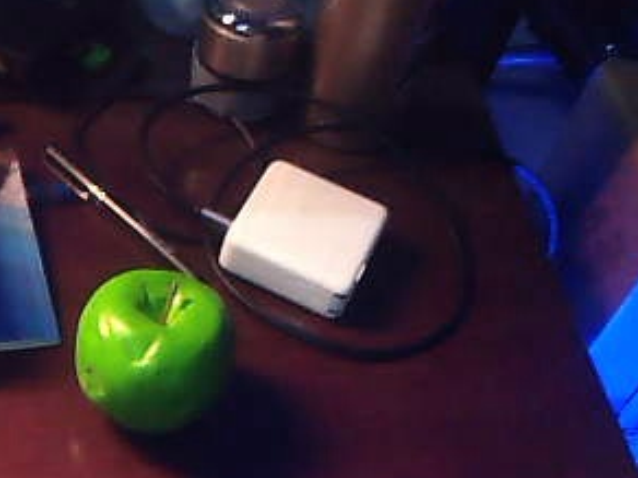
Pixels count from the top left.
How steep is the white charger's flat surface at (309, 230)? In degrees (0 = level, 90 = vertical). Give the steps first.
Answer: Normal (right, down, forward): x=0.26, y=-0.70, z=-0.67
Up: x=0.25, y=-0.71, z=-0.66
Result: 1°.
